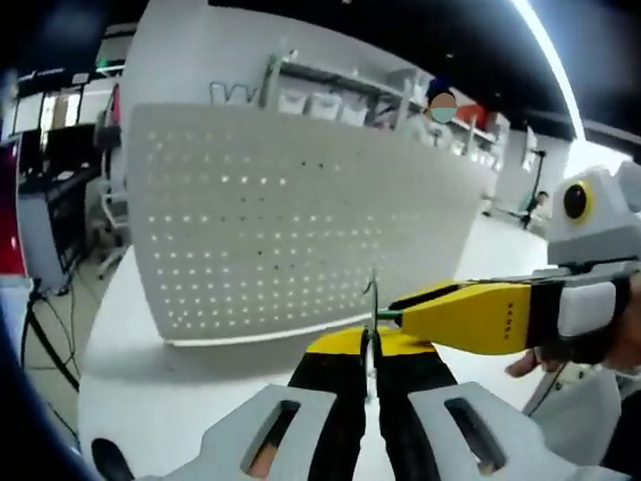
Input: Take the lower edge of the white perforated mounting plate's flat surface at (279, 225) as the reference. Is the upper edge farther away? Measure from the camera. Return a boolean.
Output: false
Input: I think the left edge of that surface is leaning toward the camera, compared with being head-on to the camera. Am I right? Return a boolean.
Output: true
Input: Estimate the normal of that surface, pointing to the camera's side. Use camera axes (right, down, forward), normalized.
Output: x=0.39, y=0.42, z=-0.82
